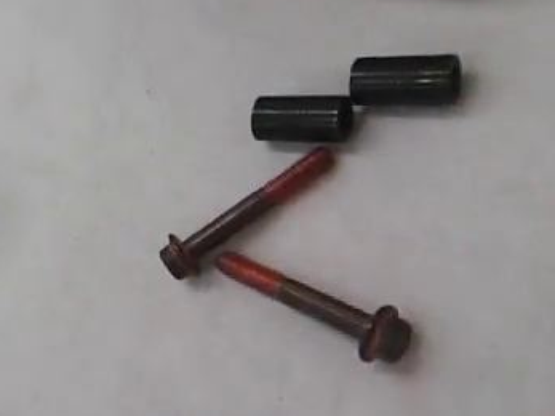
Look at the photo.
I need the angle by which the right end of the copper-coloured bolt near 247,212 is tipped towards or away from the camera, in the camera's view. towards the camera by 5 degrees
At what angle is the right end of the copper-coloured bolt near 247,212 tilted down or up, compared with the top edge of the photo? up by 35 degrees
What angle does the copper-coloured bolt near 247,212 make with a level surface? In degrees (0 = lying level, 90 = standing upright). 1 degree
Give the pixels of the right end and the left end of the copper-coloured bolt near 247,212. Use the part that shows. 332,153 and 167,268
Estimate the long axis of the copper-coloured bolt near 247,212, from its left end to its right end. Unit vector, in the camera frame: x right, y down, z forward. x=0.81, y=-0.58, z=-0.06
